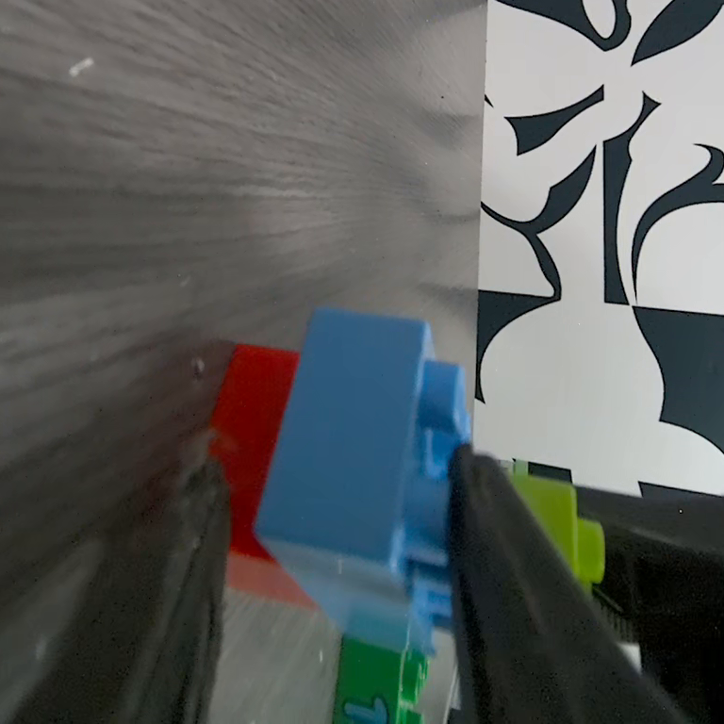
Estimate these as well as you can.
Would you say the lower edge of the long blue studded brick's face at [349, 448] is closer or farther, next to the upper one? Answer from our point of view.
Closer

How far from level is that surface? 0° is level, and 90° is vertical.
86°

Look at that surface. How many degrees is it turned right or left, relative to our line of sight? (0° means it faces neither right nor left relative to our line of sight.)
Left by 7°

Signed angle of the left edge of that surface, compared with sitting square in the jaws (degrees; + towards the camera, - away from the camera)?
-8

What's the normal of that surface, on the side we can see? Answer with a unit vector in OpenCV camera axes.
[-0.11, -0.39, -0.91]

